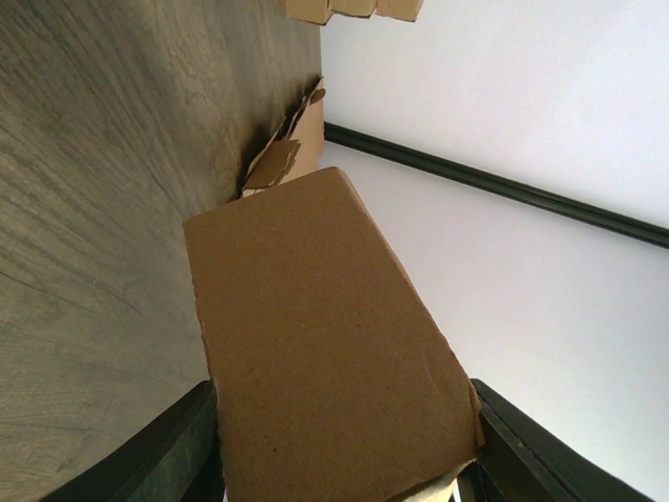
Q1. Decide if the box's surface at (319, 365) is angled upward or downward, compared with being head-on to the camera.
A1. up

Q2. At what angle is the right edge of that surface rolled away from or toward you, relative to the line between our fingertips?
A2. 5° toward

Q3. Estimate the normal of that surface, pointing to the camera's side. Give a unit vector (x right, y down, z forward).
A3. (-0.11, -0.60, -0.79)

